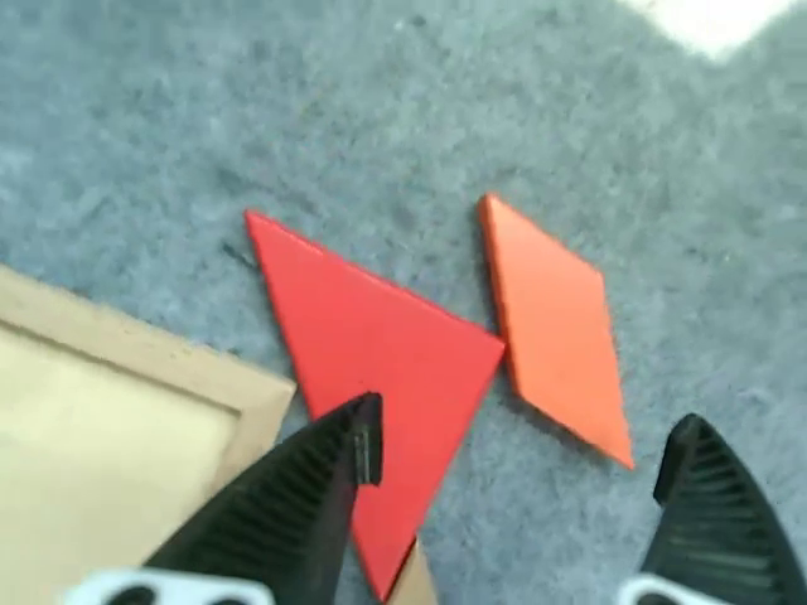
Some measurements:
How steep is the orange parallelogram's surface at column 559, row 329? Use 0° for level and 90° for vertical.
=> 3°.
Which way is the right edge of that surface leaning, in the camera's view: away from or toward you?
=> Away.
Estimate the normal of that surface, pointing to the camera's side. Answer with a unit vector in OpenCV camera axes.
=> x=0.12, y=-0.01, z=-0.99
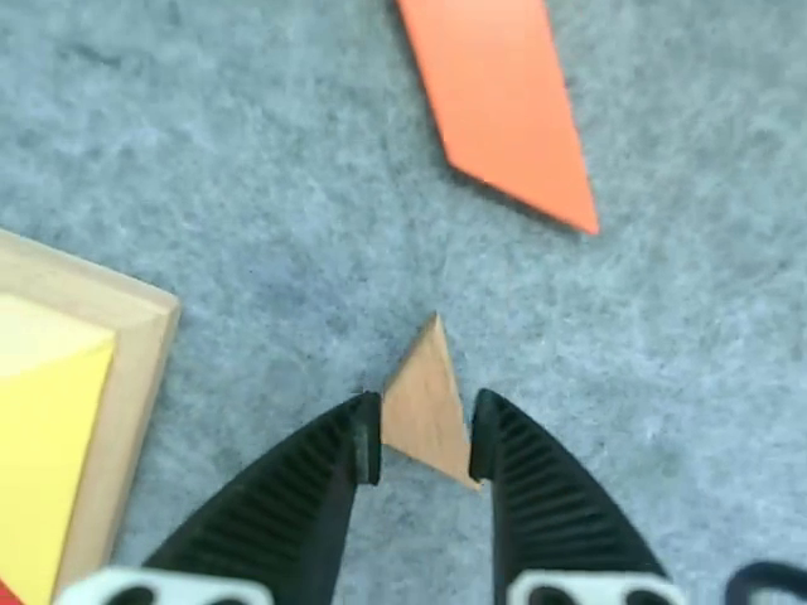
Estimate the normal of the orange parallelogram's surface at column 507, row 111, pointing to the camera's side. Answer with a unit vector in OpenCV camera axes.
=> x=0.01, y=0.30, z=-0.95
